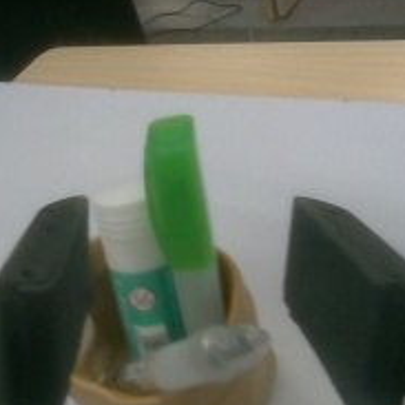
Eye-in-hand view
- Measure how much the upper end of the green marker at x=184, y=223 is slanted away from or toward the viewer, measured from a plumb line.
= 16° away
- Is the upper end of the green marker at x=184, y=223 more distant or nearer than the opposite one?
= nearer
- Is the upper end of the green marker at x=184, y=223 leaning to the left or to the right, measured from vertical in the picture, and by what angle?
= 12° left
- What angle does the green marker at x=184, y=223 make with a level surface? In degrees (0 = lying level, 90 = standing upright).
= 71°
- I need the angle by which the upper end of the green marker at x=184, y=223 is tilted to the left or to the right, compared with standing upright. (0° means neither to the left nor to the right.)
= 12° right
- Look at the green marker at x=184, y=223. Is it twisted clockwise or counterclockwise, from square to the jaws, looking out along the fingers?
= CCW
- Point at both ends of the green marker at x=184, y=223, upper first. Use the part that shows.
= x=162, y=119 and x=207, y=330
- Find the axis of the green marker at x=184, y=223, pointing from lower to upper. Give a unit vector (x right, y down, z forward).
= (-0.17, -0.87, -0.46)
